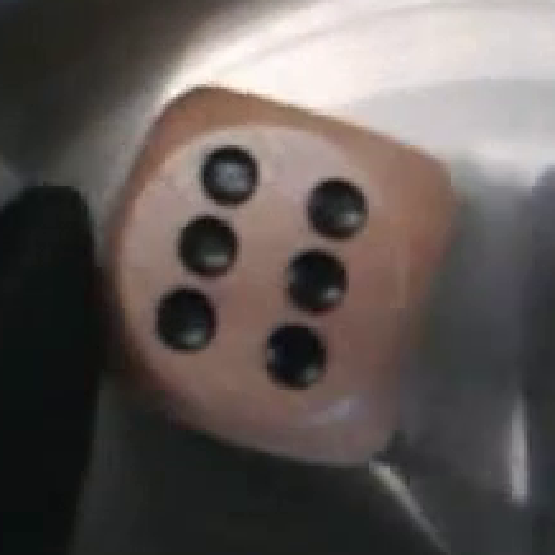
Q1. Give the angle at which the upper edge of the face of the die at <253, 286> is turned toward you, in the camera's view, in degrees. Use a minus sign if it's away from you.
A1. 6

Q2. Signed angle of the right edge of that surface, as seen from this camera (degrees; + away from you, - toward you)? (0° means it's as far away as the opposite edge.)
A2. -5

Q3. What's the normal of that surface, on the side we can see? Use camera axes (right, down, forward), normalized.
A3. (-0.08, 0.09, -0.99)

